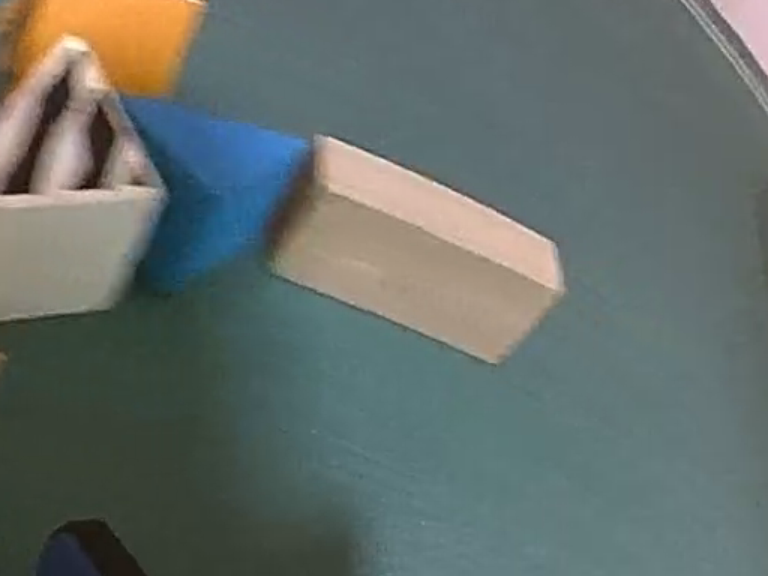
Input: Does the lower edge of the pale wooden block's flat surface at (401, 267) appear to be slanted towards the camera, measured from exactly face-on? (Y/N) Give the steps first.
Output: Normal (right, down, forward): [0.00, 0.75, -0.66]
Result: N
